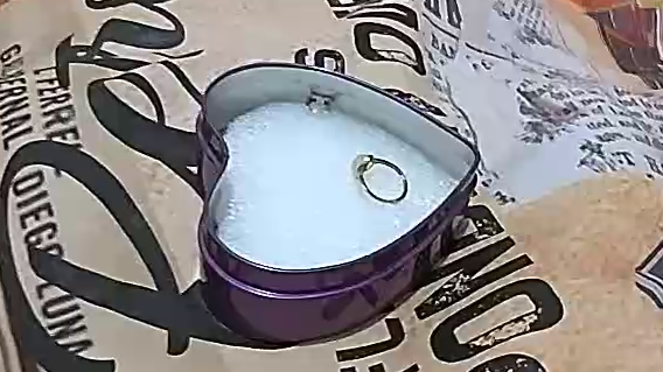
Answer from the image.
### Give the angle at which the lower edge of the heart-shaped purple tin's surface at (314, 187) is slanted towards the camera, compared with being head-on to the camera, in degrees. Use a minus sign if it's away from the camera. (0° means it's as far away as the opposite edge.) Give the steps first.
Normal (right, down, forward): (0.09, -0.73, -0.68)
Result: 47

